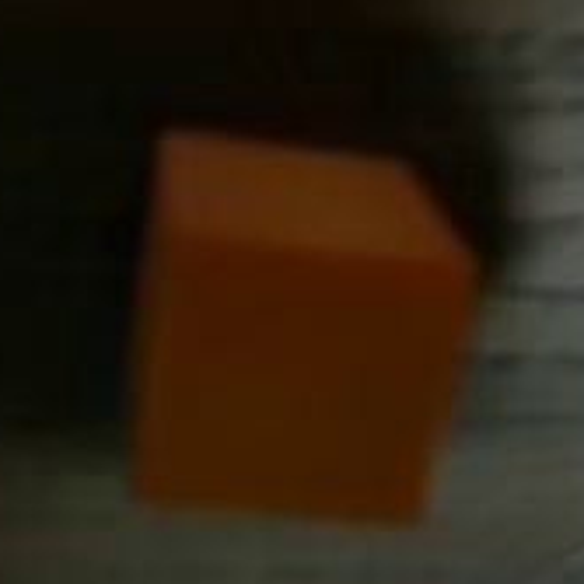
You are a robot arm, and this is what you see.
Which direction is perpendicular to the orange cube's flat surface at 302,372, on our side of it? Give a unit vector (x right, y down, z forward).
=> [0.14, 0.44, -0.89]
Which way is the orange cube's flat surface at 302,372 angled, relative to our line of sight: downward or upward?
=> down
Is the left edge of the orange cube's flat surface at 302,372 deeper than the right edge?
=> no
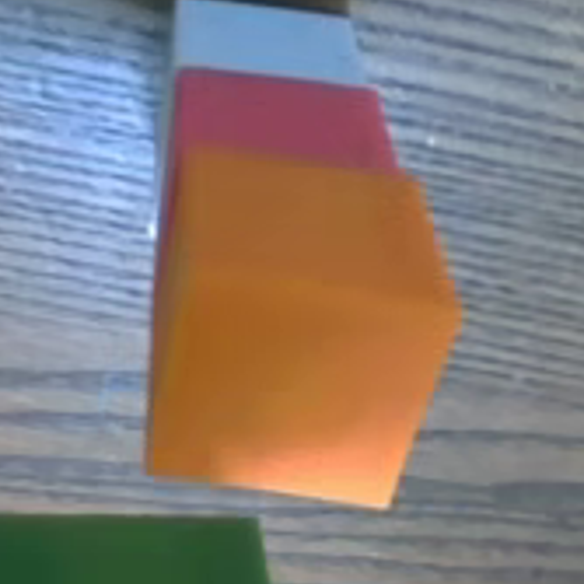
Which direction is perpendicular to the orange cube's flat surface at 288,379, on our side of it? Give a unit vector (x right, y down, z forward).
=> [0.08, 0.47, -0.88]
